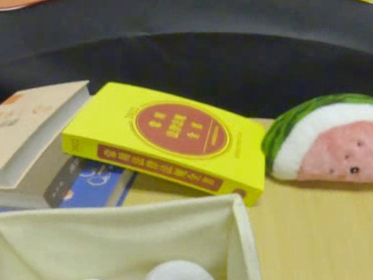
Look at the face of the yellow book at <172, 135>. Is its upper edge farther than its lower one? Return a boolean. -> True
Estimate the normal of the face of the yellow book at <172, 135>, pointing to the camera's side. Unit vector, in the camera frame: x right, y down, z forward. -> [0.27, -0.74, -0.61]
